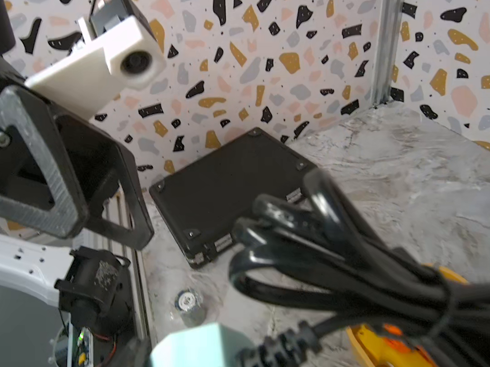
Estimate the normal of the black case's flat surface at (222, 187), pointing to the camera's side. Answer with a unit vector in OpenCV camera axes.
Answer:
x=-0.15, y=-0.73, z=-0.66
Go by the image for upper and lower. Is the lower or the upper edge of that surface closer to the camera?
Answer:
the lower edge
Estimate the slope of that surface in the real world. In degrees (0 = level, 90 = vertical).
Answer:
0°
